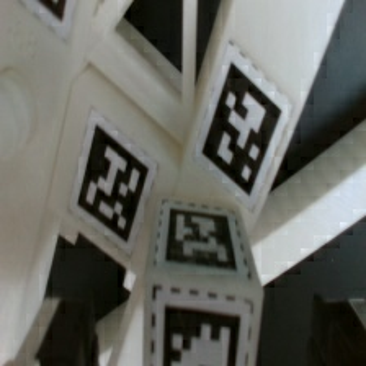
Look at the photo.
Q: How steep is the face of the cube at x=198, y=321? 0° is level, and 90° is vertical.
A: 1 deg
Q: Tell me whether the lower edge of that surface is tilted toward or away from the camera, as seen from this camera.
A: away
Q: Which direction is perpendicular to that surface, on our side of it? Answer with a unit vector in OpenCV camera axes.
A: x=-0.03, y=0.38, z=-0.93
